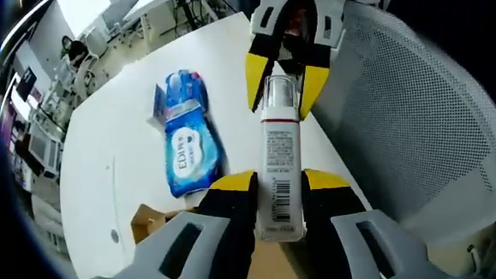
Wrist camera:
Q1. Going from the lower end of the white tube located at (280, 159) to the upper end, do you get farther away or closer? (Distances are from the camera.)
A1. farther away

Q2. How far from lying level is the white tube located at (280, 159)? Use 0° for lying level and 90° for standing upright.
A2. 4°

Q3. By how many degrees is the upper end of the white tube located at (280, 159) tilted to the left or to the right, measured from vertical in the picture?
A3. 0°

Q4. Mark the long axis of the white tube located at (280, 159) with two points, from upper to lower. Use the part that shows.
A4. (281, 75) and (280, 241)

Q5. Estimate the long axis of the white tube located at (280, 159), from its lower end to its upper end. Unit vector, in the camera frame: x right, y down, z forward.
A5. x=0.09, y=-0.95, z=0.31

